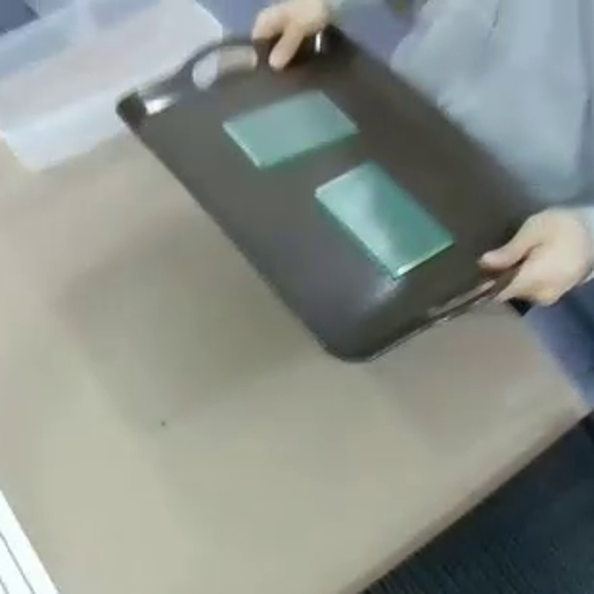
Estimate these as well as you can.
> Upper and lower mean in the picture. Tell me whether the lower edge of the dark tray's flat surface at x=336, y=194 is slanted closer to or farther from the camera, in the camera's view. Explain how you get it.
Normal (right, down, forward): [0.06, -0.55, -0.83]
Result: Closer to the camera.
